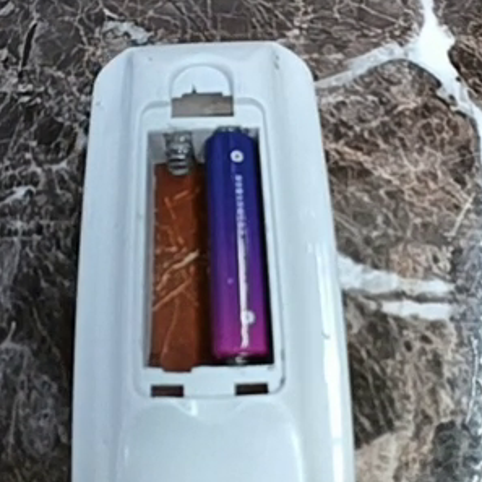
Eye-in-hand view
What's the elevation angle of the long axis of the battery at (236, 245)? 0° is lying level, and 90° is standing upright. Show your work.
Ends: upper (230, 128); lower (242, 362)
Axis, lower to upper (right, down, forward): (-0.05, -0.93, 0.37)
Up: (-0.08, -0.36, -0.93)
Result: 0 degrees
